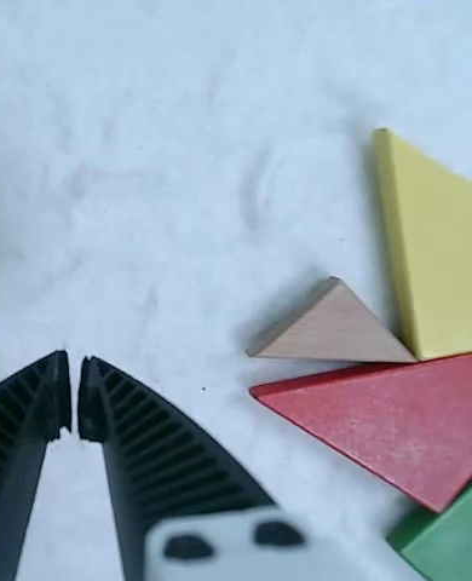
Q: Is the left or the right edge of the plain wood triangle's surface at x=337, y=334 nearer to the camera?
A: Left.
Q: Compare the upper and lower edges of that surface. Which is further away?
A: Lower.
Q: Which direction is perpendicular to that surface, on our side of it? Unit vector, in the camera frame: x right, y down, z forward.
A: (0.20, 0.18, -0.96)
